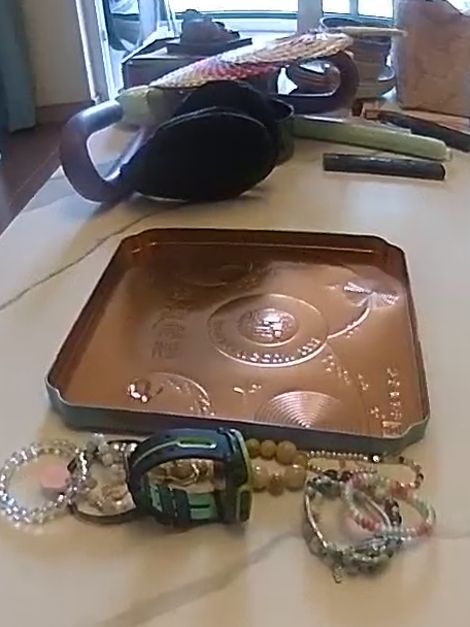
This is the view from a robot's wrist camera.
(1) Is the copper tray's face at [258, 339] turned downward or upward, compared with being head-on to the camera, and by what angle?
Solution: 52 degrees upward.
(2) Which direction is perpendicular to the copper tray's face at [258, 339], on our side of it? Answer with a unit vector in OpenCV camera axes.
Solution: [-0.03, -0.82, -0.58]
